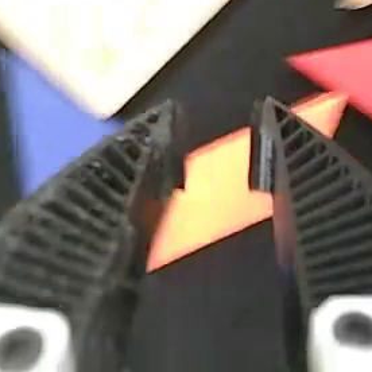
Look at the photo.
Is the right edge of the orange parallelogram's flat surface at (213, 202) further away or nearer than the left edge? further away
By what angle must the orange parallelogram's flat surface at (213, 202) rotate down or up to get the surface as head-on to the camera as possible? turn it up by 18 degrees
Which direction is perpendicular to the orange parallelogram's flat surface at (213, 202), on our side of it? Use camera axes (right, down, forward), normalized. x=0.11, y=0.27, z=-0.95
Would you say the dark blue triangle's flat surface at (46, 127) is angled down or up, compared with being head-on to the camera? down
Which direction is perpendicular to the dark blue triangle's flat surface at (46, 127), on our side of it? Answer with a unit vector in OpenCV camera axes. x=0.08, y=0.25, z=-0.97
